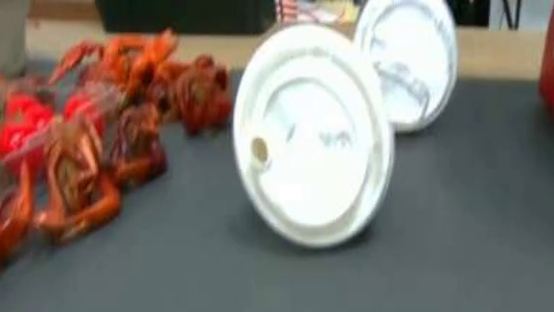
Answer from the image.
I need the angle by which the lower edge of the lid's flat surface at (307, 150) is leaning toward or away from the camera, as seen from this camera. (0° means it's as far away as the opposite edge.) 0°
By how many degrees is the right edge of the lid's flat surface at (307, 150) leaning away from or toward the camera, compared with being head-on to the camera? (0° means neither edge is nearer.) toward the camera by 12°
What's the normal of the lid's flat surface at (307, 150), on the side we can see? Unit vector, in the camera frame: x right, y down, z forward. (-0.26, 0.02, -0.97)
